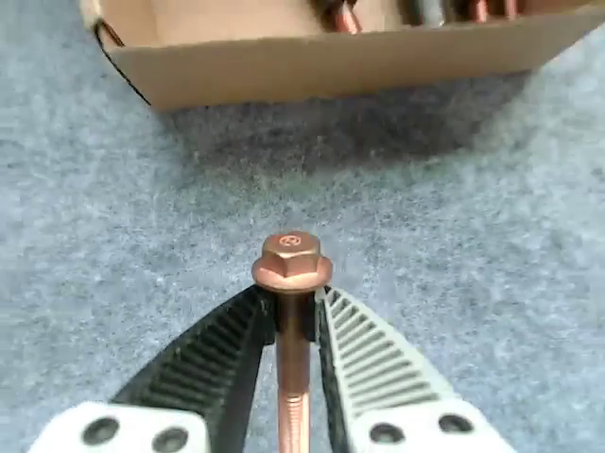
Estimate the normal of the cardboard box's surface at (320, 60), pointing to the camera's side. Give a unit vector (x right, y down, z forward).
x=0.11, y=0.99, z=0.00
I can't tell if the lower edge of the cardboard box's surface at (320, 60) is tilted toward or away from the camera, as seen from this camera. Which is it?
Away
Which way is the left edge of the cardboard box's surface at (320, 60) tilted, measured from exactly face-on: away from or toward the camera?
Toward
